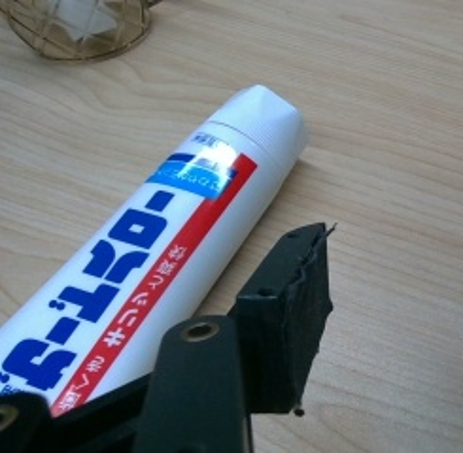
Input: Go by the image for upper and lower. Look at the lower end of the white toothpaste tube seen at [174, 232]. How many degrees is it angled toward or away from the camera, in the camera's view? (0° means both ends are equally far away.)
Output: 7° toward
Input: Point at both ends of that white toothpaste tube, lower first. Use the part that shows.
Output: [22, 402] and [288, 104]
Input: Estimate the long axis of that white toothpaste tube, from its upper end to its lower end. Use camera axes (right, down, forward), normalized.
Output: [-0.60, 0.78, -0.18]
